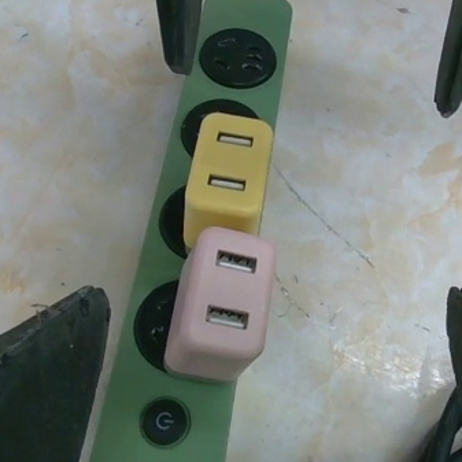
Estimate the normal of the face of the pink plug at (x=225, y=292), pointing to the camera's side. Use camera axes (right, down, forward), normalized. (0.16, -0.40, -0.90)
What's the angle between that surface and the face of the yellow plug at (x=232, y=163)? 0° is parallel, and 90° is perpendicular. 7 deg
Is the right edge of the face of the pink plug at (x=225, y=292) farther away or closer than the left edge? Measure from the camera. farther away
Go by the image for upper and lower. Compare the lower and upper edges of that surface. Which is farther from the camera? the upper edge
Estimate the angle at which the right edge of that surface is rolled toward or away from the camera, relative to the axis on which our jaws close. away from the camera by 13 deg
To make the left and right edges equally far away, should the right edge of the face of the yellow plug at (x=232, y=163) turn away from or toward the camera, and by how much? turn it toward the camera by 4 deg
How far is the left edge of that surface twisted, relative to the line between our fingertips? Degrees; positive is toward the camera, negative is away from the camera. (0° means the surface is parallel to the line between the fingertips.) 7
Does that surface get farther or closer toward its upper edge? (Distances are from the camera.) farther
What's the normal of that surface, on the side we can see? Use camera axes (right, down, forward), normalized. (0.06, -0.45, -0.89)
